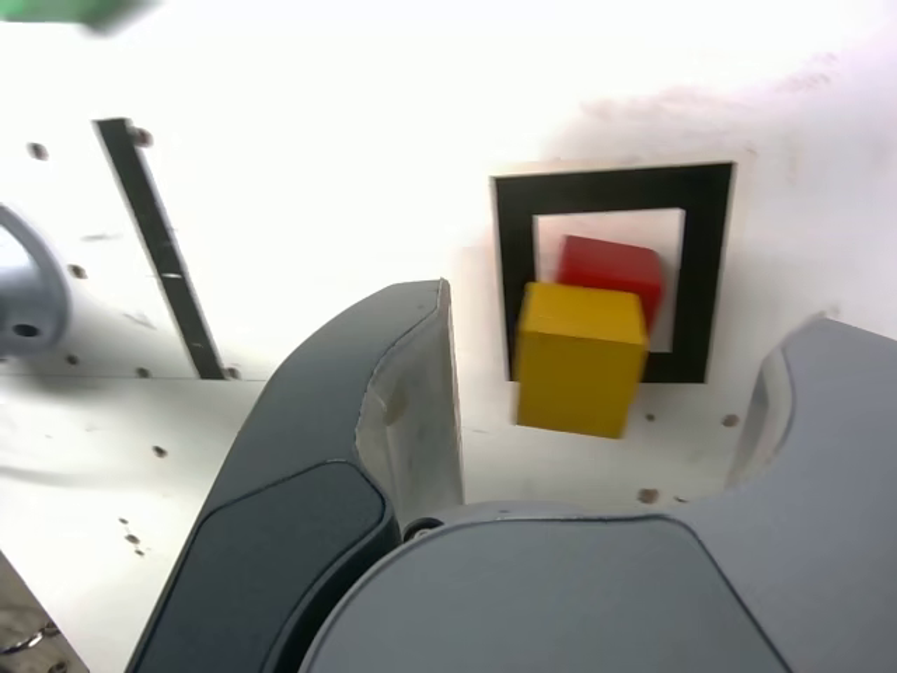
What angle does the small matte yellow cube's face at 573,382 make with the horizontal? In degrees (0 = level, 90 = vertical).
1 degree.

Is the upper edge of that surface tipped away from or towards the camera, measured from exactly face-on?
Towards.

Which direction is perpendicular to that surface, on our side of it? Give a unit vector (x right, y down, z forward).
x=-0.21, y=0.50, z=-0.84

